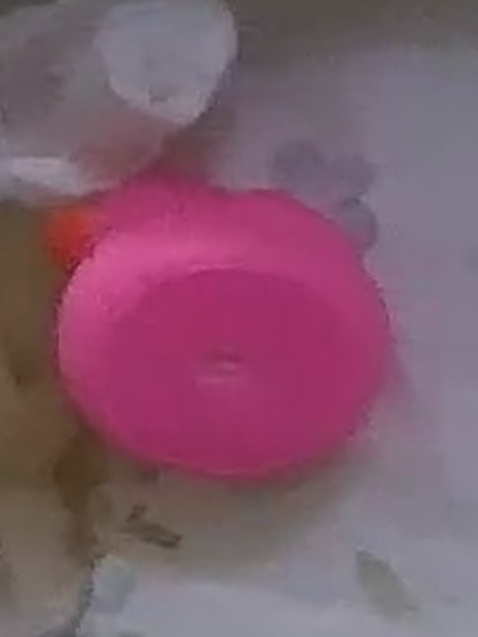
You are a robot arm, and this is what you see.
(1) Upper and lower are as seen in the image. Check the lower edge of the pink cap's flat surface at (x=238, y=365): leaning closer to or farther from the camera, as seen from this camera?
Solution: farther
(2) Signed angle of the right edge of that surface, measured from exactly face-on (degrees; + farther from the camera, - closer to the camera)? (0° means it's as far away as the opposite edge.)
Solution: 6
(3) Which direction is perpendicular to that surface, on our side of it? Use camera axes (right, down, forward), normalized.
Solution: [0.08, 0.50, -0.86]
